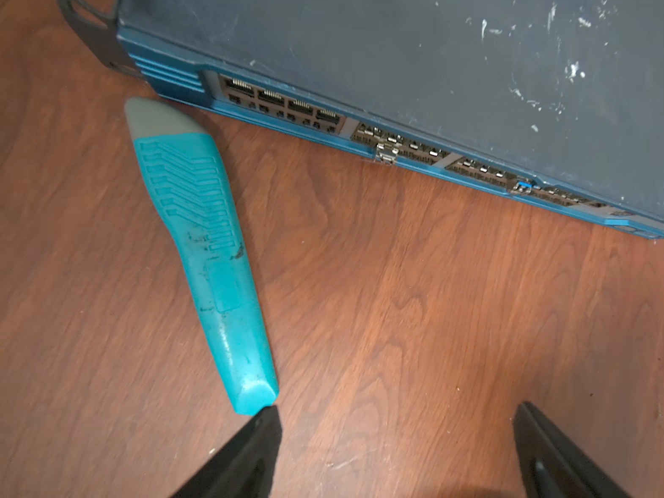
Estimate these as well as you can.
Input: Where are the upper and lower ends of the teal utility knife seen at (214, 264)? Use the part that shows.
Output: (161, 98) and (260, 410)
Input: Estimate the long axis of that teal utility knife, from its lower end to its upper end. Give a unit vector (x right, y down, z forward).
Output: x=-0.26, y=-0.96, z=-0.06
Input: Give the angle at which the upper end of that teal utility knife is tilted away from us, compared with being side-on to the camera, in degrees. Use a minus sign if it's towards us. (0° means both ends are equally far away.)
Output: -1
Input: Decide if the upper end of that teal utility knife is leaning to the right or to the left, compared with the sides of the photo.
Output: To the left
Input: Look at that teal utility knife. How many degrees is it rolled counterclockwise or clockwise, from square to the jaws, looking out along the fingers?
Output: Counterclockwise by 14 deg
